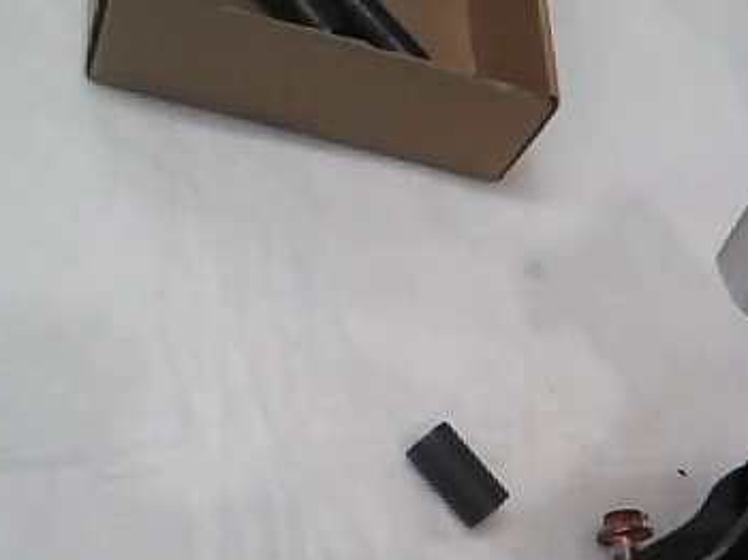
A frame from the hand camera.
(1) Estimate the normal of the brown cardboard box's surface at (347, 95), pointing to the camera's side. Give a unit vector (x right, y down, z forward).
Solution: (0.04, 0.86, -0.51)
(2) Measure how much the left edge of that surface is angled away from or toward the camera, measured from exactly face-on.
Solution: 2 degrees toward
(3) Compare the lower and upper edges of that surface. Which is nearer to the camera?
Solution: Upper
